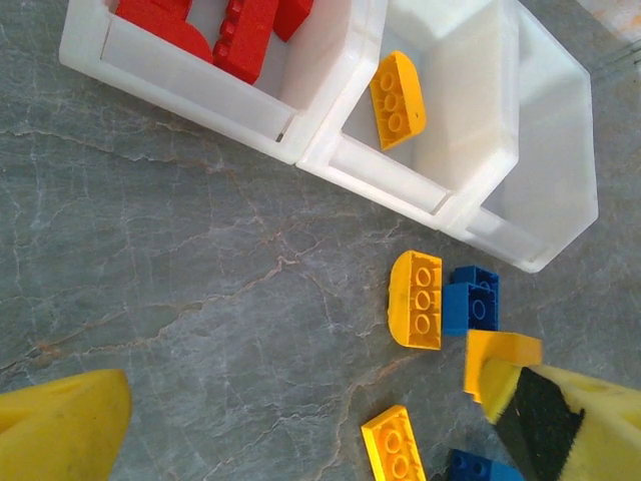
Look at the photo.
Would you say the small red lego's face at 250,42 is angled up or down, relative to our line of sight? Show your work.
Normal (right, down, forward): x=0.55, y=-0.17, z=-0.82
Result: Up.

